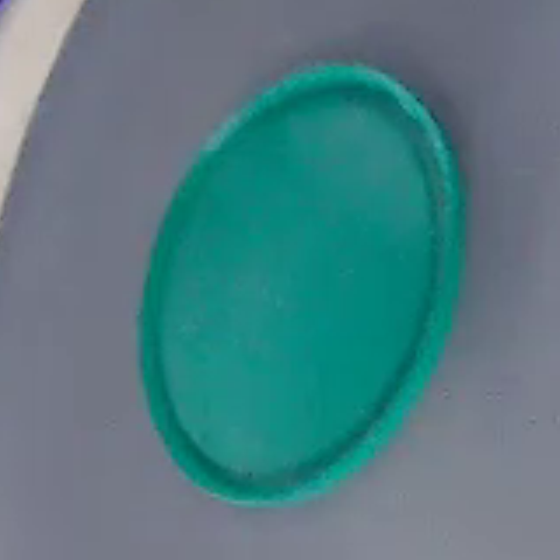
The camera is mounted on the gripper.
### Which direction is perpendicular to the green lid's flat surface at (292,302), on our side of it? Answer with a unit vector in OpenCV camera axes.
[-0.55, -0.21, -0.81]

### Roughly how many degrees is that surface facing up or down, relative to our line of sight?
up by 13 degrees

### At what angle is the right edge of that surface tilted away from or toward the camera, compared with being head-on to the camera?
toward the camera by 33 degrees

